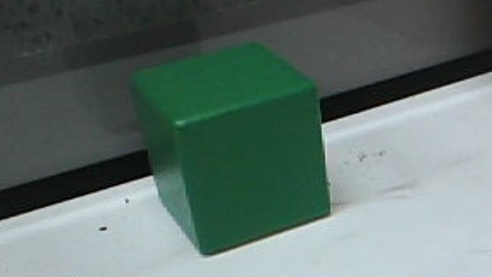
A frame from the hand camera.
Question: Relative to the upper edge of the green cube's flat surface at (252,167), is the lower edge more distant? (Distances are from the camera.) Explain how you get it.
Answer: Normal (right, down, forward): (0.35, 0.35, -0.87)
Result: Yes.

